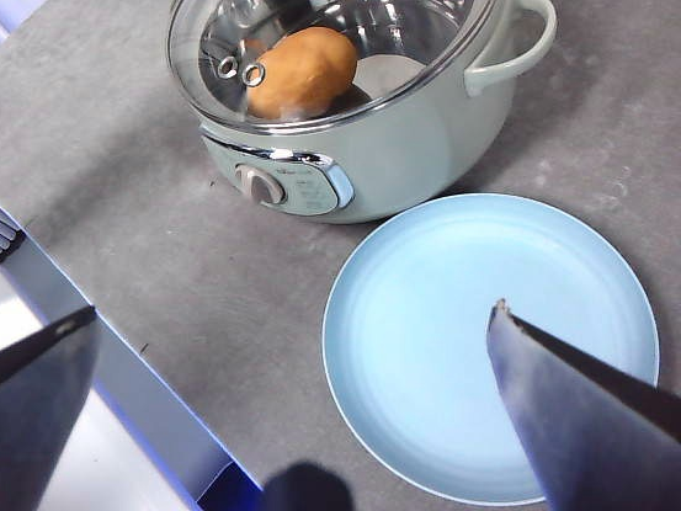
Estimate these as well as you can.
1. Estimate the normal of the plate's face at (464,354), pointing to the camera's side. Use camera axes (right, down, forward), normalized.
x=-0.28, y=-0.42, z=-0.87
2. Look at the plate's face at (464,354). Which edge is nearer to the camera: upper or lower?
Lower.
